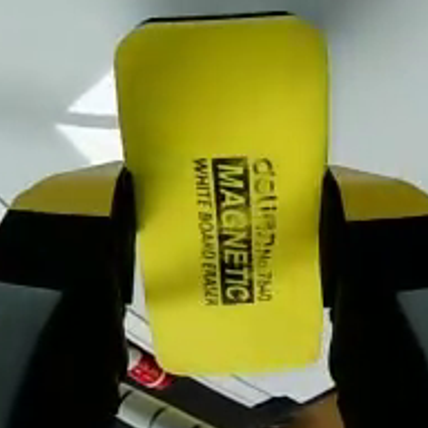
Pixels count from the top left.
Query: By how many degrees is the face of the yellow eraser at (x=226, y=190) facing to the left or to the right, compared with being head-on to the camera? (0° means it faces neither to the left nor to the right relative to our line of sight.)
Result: Left by 1 degree.
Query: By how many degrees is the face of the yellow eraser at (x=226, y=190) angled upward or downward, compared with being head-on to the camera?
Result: Down by 23 degrees.
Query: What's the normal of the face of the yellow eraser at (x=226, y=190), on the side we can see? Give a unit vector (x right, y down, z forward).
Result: [-0.04, 0.44, -0.90]
